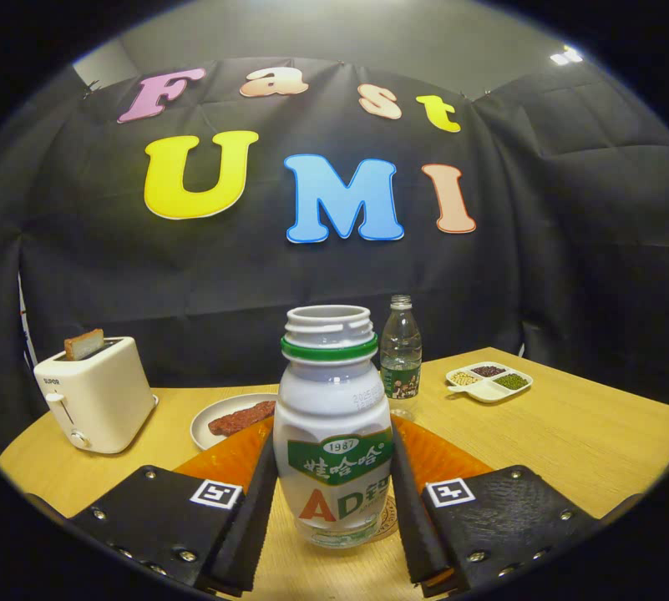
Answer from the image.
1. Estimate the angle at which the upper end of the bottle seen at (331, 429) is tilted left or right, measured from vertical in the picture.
left by 2 degrees
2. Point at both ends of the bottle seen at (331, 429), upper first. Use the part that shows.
(328, 305) and (336, 548)
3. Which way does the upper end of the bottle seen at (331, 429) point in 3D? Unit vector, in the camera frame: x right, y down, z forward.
x=-0.02, y=-0.99, z=0.10
